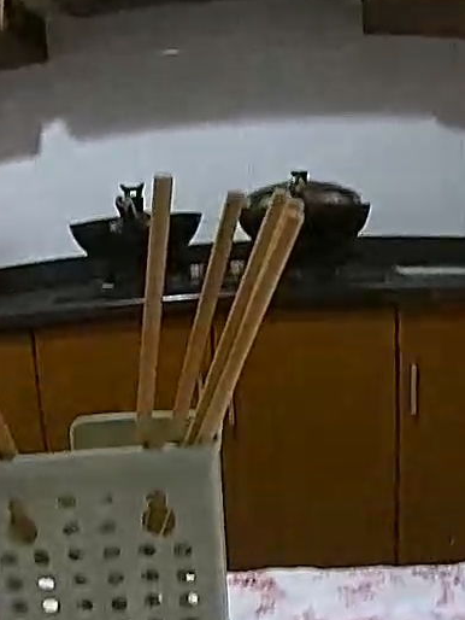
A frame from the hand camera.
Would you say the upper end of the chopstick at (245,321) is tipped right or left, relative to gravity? Right.
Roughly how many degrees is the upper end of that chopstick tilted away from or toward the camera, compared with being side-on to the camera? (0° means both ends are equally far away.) Toward by 25°.
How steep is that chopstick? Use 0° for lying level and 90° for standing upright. 62°.
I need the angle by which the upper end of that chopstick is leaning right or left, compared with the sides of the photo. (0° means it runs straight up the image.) Right by 20°.
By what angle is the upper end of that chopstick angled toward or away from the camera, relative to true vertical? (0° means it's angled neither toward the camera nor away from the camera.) Toward by 20°.
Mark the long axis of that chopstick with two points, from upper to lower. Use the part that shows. (292,196) and (199,447)
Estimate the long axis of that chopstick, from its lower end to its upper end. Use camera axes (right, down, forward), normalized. x=0.30, y=-0.87, z=-0.39
